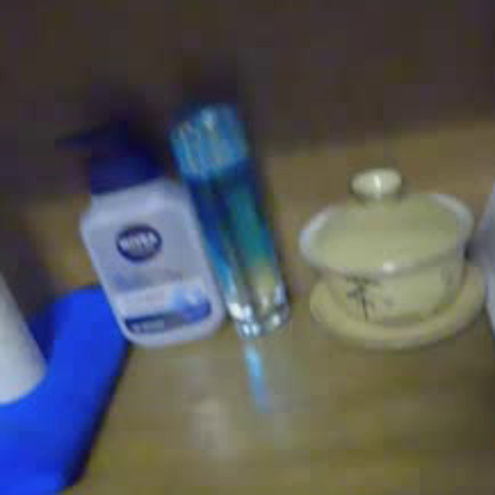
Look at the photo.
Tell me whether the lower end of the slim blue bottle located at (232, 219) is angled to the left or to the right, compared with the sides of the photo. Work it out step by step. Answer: Ends: lower (266, 332); upper (198, 107)
Result: to the right
